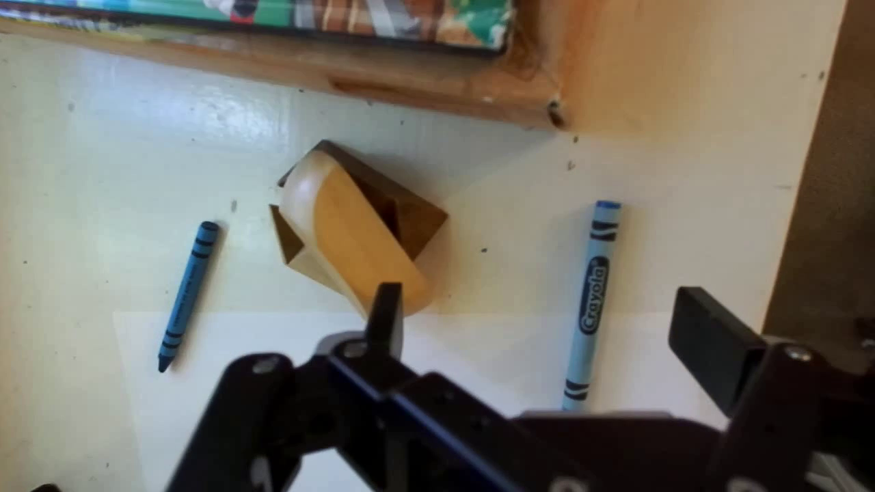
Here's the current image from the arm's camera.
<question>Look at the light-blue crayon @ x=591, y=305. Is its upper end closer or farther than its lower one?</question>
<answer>closer</answer>
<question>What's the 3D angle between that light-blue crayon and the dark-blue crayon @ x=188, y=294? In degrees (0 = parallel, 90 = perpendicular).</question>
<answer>20 degrees</answer>
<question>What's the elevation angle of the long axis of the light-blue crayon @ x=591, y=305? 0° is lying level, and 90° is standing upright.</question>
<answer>2 degrees</answer>
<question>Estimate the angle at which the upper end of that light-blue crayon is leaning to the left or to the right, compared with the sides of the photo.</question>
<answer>to the right by 10 degrees</answer>
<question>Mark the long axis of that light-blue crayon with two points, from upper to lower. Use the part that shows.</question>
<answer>x=609, y=200 and x=573, y=412</answer>
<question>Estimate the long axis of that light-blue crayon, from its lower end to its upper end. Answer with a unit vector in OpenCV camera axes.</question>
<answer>x=0.09, y=-0.97, z=-0.23</answer>
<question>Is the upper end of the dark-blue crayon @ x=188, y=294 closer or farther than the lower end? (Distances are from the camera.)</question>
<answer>closer</answer>
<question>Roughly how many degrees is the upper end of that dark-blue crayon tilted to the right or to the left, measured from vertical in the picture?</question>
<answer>to the right by 18 degrees</answer>
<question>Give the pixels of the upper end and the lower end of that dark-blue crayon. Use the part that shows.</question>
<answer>x=212, y=221 and x=162, y=372</answer>
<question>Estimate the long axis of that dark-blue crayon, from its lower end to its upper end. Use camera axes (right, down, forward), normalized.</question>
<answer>x=0.41, y=-0.87, z=-0.27</answer>
